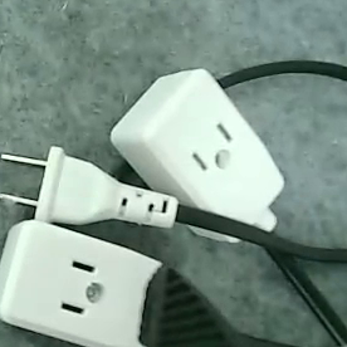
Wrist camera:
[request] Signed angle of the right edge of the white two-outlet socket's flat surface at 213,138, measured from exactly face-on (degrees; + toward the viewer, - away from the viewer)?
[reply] -41
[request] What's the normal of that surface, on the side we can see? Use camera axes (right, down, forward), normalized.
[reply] (0.61, 0.03, -0.79)
